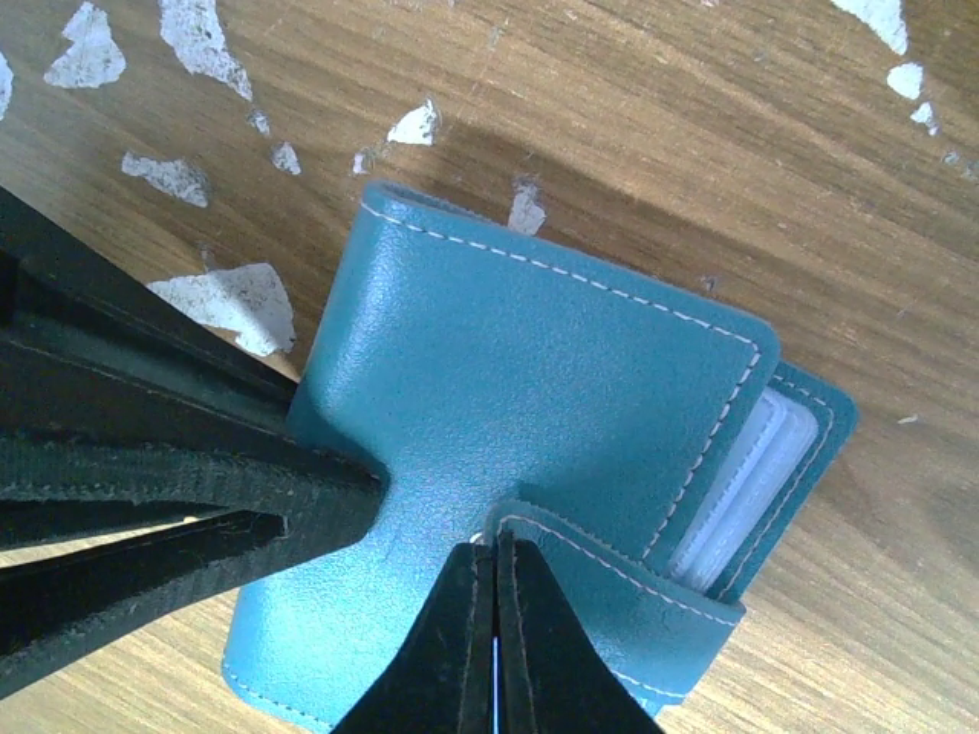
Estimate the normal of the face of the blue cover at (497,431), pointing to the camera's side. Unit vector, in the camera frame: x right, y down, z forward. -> (-0.17, 0.31, -0.94)
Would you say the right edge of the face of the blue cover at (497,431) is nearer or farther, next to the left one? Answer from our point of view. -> nearer
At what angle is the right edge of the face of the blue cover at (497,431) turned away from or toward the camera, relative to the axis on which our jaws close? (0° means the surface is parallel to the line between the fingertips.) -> toward by 9°
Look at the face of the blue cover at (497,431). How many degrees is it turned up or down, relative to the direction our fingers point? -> up by 8°
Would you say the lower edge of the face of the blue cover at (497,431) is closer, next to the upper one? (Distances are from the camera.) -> no
